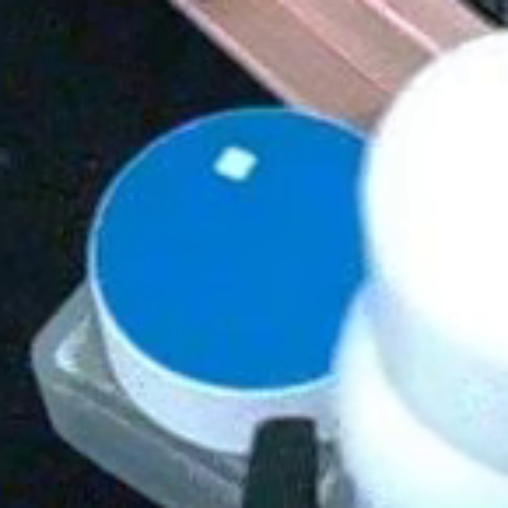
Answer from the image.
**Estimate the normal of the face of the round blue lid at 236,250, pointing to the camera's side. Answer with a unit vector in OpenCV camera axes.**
x=-0.05, y=-0.55, z=-0.83

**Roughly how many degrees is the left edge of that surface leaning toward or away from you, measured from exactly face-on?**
Away from me by 4°

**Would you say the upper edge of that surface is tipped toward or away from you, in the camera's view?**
Away from me

